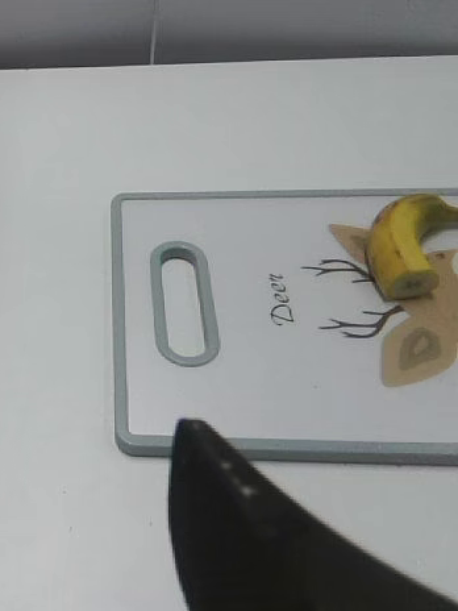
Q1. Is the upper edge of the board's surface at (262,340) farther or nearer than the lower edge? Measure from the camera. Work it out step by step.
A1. Normal (right, down, forward): [0.14, -0.65, -0.75]
Result: Farther

